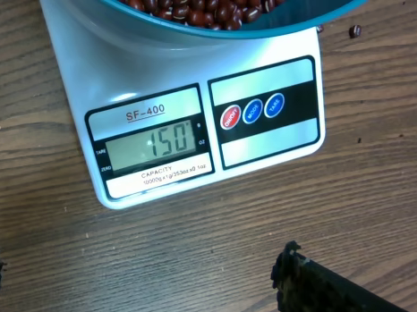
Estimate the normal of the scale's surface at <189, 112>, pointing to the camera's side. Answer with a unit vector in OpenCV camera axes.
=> x=0.35, y=0.19, z=-0.92
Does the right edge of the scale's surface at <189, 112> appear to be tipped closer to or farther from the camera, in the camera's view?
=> Farther
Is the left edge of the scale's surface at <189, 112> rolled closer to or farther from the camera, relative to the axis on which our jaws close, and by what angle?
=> Closer by 8°
